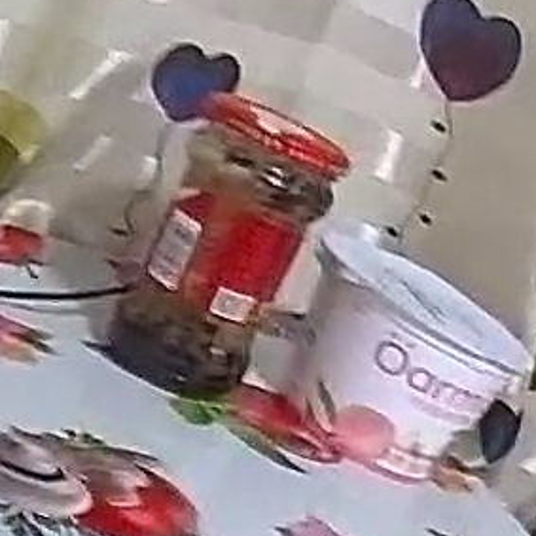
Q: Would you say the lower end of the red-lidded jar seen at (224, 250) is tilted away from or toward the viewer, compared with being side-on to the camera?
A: away
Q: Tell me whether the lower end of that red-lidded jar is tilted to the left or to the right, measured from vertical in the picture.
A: left
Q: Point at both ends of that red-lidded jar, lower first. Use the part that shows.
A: (160, 385) and (287, 117)
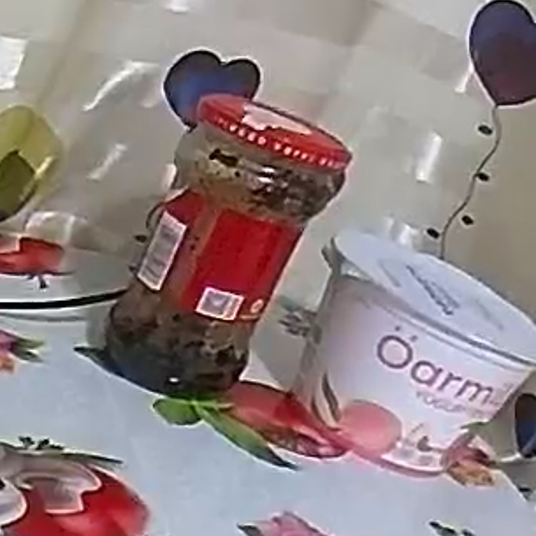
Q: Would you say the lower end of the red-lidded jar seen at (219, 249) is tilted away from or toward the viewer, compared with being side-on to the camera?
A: away
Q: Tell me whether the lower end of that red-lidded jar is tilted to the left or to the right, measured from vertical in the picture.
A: left
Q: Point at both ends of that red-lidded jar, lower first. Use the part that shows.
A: (156, 390) and (285, 111)
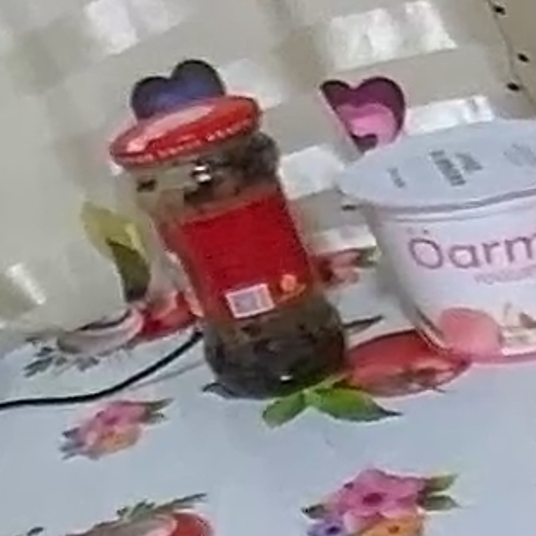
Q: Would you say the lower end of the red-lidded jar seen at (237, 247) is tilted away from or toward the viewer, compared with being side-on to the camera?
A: away
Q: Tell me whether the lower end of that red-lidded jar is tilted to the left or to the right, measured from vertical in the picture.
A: right
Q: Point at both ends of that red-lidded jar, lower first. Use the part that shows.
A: (288, 391) and (182, 106)
